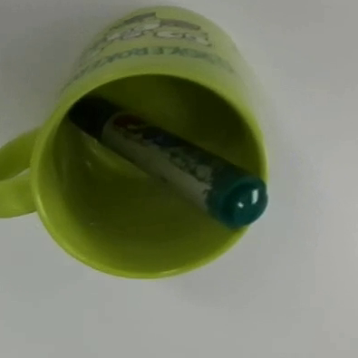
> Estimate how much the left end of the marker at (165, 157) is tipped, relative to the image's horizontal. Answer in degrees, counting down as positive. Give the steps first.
Ends: left (74, 102); right (261, 214)
Result: -31
